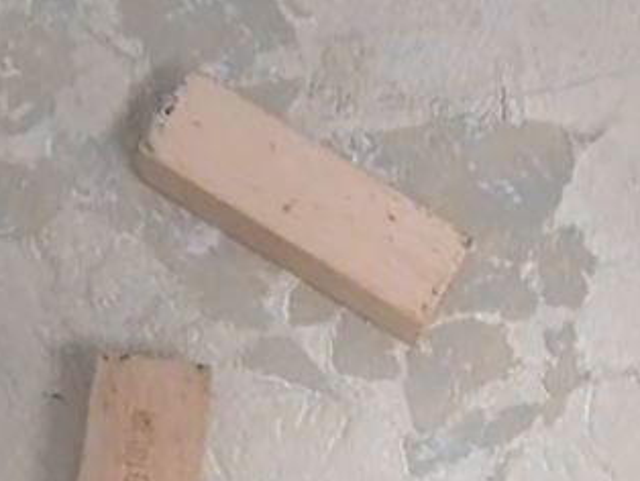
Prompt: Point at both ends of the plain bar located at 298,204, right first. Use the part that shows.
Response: 449,299 and 140,106

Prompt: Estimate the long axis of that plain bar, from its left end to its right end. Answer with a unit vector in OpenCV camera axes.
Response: [0.85, 0.49, -0.16]

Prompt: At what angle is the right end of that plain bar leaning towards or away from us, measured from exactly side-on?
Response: 11° towards

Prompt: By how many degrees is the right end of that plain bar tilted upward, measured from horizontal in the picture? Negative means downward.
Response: -32

